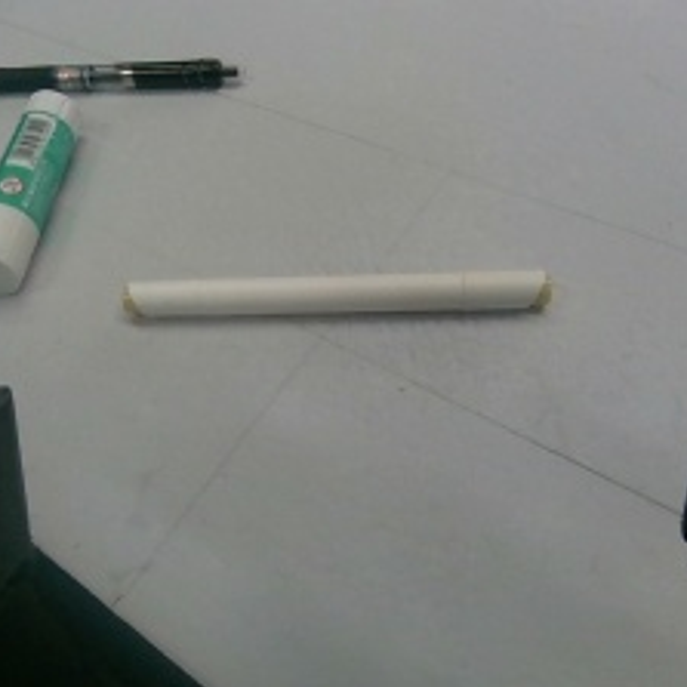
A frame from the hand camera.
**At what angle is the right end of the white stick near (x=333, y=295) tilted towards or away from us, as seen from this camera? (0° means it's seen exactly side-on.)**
7° towards us

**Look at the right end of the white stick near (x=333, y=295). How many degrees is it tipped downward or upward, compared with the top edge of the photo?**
2° upward

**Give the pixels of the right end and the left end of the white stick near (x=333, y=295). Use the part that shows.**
(x=550, y=288) and (x=124, y=302)

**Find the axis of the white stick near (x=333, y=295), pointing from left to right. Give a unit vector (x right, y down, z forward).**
x=1.00, y=-0.02, z=-0.09

